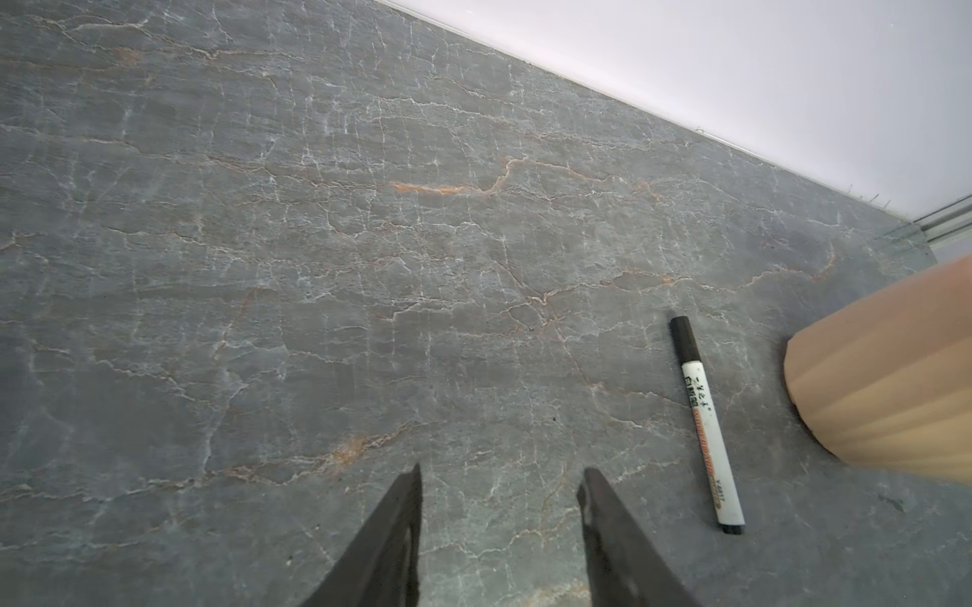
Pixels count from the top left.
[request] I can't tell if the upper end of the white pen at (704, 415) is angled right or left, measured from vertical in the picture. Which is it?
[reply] left
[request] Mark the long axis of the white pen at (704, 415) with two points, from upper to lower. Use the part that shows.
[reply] (678, 316) and (735, 534)
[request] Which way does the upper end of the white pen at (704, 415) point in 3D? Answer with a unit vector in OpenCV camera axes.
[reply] [-0.03, -0.91, 0.40]
